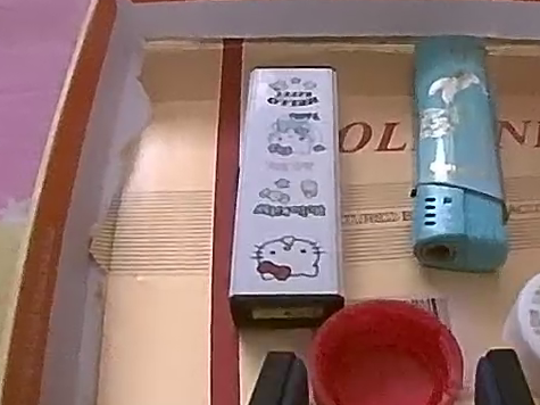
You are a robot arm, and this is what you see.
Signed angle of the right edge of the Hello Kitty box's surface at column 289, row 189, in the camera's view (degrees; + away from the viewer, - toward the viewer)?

-1

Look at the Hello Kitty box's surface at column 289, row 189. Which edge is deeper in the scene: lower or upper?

The upper edge

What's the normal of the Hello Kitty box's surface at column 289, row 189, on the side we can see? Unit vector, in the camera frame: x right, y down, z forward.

[-0.03, -0.65, -0.76]

